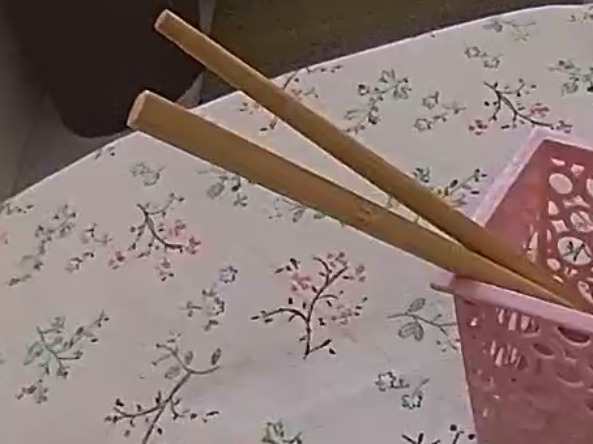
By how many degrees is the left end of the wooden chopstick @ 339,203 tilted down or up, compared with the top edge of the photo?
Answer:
25 degrees up
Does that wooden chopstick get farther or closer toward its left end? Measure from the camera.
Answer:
closer
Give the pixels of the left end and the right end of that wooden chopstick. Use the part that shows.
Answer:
132,107 and 552,304
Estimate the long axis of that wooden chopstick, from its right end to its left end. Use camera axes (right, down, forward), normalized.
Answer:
(-0.82, -0.36, -0.45)
